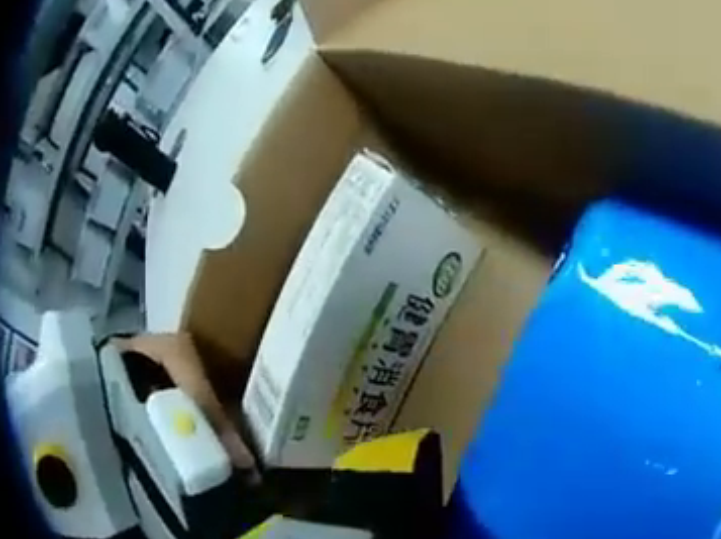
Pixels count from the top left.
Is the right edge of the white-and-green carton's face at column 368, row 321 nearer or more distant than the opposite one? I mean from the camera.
More distant
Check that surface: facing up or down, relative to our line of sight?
Down
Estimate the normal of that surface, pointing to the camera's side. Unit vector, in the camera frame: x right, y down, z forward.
x=0.51, y=0.39, z=-0.77
